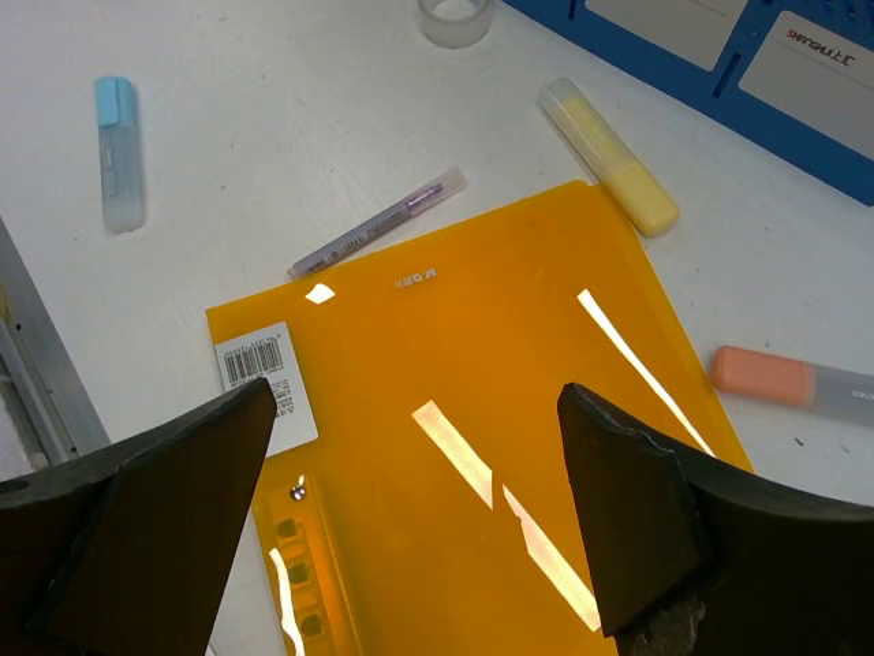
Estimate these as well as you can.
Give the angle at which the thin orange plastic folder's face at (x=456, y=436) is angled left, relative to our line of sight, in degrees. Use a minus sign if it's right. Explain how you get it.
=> Normal (right, down, forward): x=-0.07, y=-0.32, z=-0.95
Result: 2
